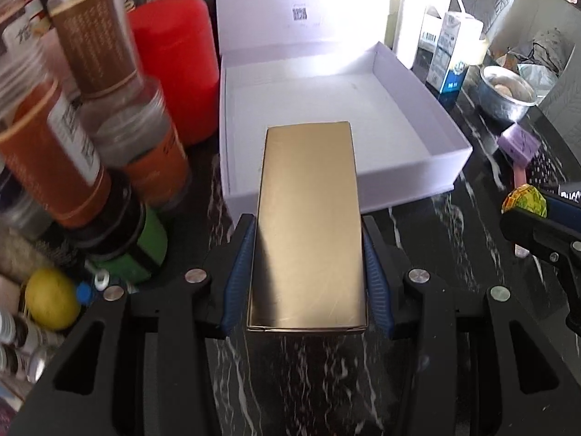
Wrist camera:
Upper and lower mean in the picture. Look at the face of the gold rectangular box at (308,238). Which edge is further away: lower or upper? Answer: The upper edge.
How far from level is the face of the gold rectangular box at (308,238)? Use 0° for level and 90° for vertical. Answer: 8 deg.
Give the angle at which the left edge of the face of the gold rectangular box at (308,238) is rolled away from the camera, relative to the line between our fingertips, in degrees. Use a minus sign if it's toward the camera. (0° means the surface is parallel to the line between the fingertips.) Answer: 6
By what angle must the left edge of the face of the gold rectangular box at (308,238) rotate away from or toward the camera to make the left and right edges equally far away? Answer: Turn it 4 deg toward the camera.
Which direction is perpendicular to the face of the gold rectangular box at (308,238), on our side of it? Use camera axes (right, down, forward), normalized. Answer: x=-0.13, y=-0.39, z=-0.91
